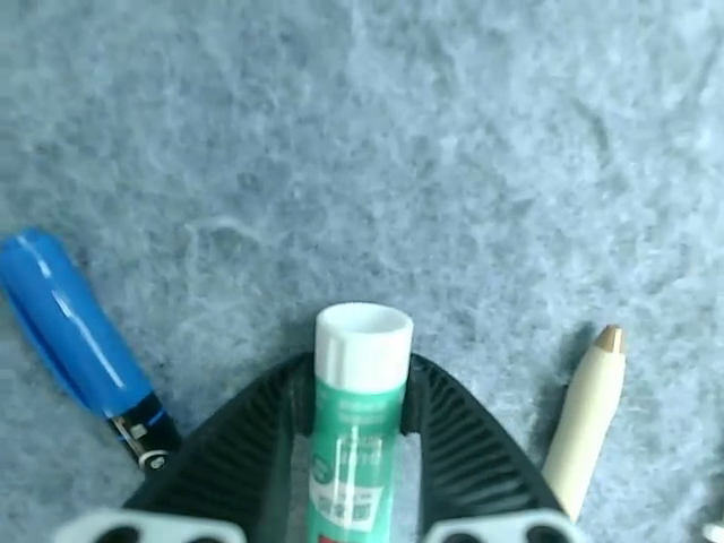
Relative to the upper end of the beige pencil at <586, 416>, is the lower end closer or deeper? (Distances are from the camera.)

Deeper

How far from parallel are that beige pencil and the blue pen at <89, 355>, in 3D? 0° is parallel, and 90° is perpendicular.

38 deg

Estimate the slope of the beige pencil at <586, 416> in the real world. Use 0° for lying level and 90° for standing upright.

0 deg

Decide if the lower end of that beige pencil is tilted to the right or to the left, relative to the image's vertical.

Left

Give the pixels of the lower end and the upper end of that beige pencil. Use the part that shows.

<553, 511> and <618, 326>

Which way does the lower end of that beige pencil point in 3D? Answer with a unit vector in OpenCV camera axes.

(-0.19, 0.95, 0.26)

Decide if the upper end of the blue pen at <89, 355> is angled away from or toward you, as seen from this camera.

Toward

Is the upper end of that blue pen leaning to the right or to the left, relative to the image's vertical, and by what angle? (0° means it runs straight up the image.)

Left by 35 deg

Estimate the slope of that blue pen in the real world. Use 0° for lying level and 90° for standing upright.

1 deg

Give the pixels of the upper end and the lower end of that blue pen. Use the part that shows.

<6, 238> and <166, 463>

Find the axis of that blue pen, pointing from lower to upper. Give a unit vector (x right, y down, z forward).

(-0.45, -0.86, -0.25)

